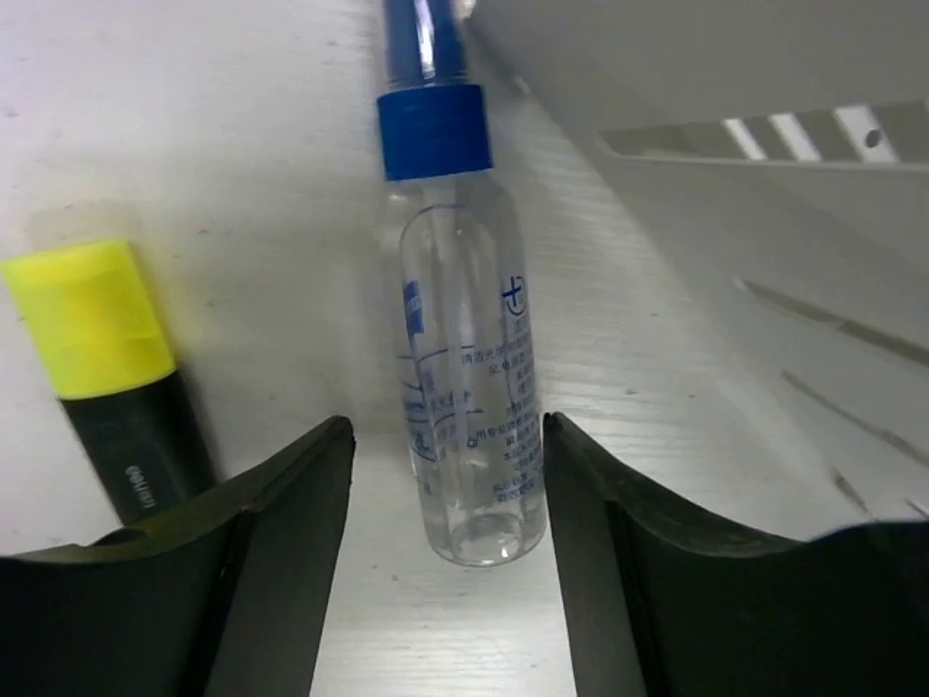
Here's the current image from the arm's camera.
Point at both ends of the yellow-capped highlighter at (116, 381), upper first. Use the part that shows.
(56, 248) and (172, 505)
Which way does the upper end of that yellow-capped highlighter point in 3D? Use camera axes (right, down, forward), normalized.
x=-0.20, y=-0.92, z=-0.34
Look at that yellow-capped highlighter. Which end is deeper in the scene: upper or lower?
The lower end.
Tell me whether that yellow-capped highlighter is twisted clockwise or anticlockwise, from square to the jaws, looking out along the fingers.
Anticlockwise.
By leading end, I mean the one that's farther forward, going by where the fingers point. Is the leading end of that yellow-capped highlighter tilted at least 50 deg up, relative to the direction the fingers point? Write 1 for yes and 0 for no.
1
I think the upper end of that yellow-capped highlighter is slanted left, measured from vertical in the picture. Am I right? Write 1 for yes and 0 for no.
1
